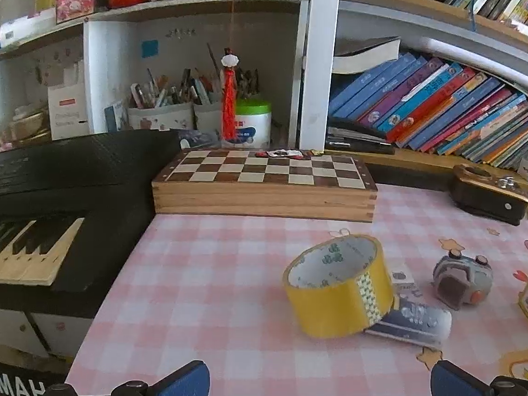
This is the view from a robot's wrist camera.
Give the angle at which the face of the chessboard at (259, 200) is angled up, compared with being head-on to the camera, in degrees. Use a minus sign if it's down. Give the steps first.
Normal (right, down, forward): [-0.08, 0.33, -0.94]
Result: -20
